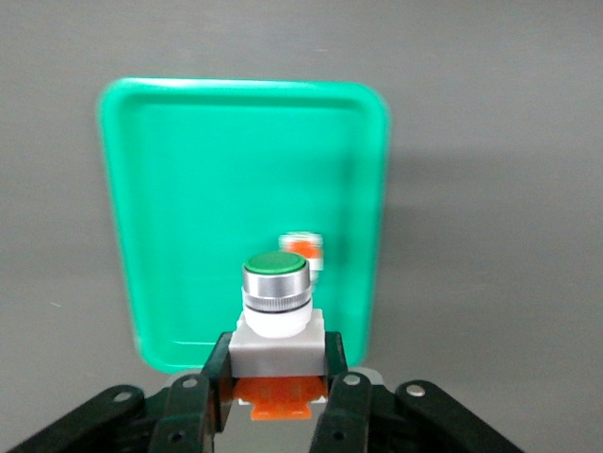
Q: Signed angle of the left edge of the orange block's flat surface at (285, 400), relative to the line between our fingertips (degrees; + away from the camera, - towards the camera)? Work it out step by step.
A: Normal (right, down, forward): (-0.15, -0.44, -0.88)
Line between the fingertips: (1.00, -0.02, -0.01)
Result: 7
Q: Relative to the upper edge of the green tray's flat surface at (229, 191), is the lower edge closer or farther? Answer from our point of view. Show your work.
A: Normal (right, down, forward): (0.01, 0.35, -0.94)
Result: Farther
